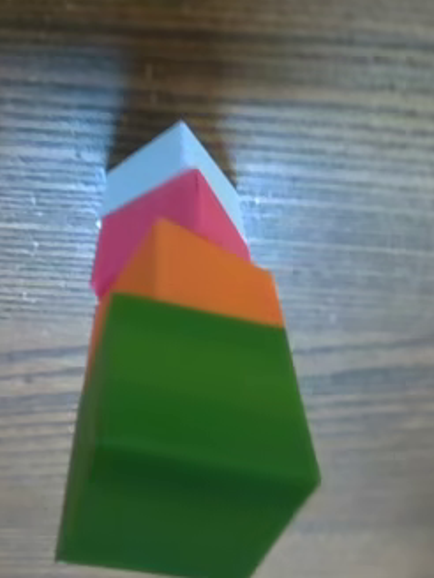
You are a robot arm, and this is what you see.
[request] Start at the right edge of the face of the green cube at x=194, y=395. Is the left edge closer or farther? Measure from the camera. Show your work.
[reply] Normal (right, down, forward): x=0.31, y=-0.74, z=-0.60
Result: closer
